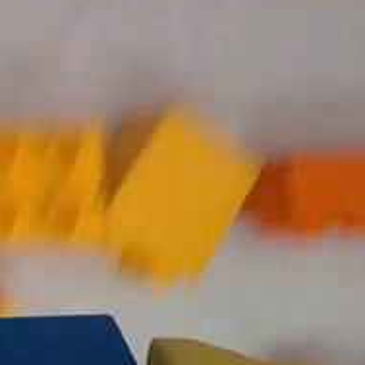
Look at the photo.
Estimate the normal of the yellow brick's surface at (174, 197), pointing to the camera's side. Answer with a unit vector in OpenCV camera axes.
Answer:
(0.43, 0.03, -0.90)
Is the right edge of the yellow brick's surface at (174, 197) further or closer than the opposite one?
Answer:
Further
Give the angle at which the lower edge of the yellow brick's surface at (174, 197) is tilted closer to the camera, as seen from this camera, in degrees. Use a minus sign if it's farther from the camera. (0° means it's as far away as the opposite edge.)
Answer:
-3
